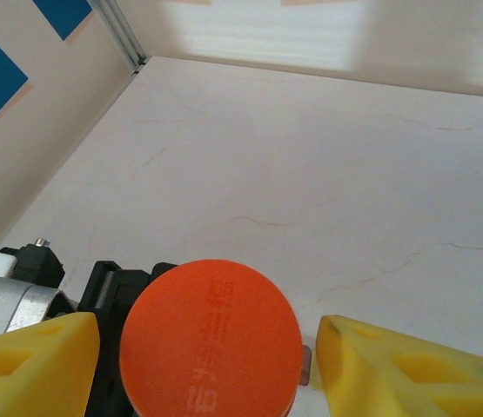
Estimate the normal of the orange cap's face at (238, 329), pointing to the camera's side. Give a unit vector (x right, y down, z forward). [-0.04, -0.46, -0.89]
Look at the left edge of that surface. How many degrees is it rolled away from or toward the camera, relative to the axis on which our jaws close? 8 deg away
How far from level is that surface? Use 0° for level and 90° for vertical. 12 deg
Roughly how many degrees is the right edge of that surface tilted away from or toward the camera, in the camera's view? 3 deg toward
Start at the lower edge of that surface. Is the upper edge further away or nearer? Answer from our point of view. further away
